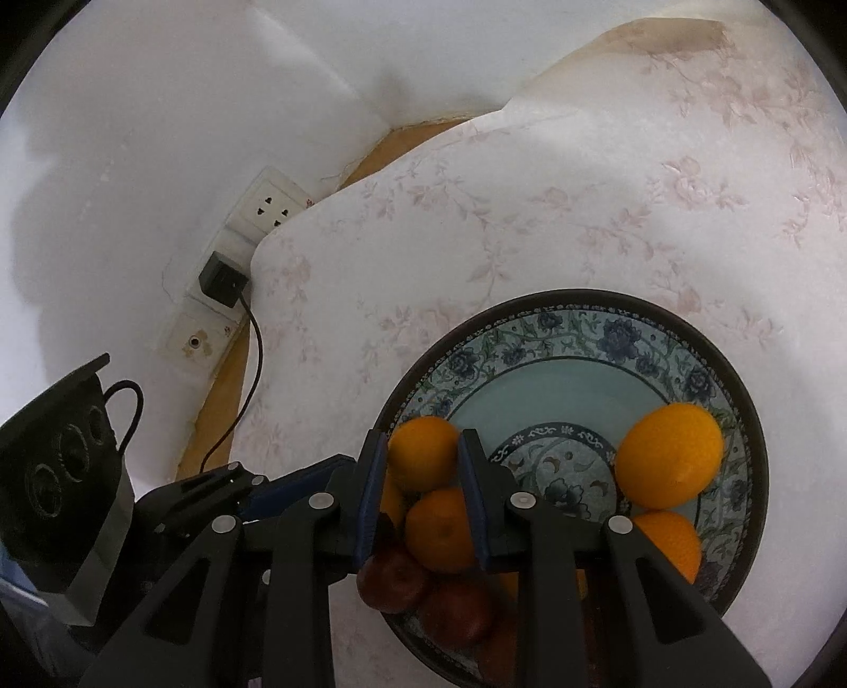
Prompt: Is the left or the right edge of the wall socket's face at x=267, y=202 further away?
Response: right

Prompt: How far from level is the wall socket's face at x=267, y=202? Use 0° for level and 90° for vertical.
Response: 84 degrees

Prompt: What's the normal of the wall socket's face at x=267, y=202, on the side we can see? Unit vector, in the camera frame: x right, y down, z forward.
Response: (0.58, 0.36, -0.73)

